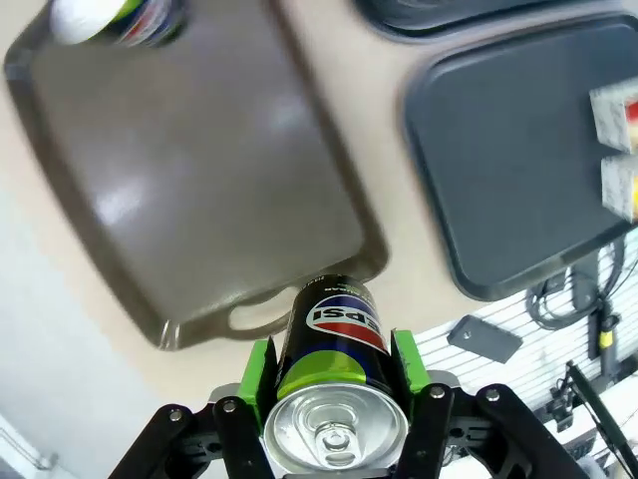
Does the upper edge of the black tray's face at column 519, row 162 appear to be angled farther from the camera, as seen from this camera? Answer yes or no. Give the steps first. Normal (right, down, forward): (0.00, 0.42, -0.91)
Result: No
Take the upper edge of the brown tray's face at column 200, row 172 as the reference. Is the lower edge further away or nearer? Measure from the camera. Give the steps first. Normal (right, down, forward): (-0.01, 0.42, -0.91)
Result: Further away
